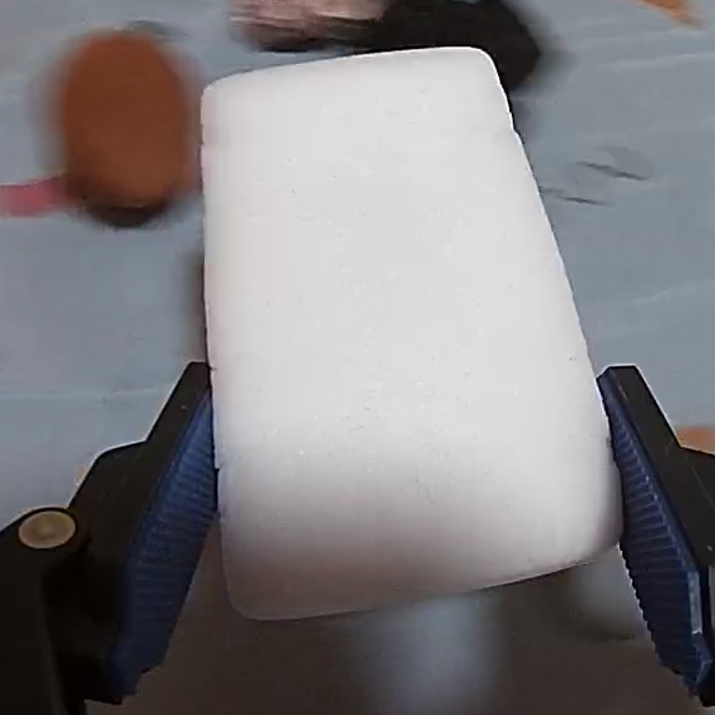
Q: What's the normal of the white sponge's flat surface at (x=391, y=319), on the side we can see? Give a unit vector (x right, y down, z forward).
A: x=-0.05, y=-0.39, z=-0.92
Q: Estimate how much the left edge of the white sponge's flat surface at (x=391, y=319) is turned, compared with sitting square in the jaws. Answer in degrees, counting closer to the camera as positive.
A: 0
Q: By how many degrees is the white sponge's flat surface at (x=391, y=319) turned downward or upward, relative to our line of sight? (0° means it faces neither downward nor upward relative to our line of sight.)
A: Up by 26°
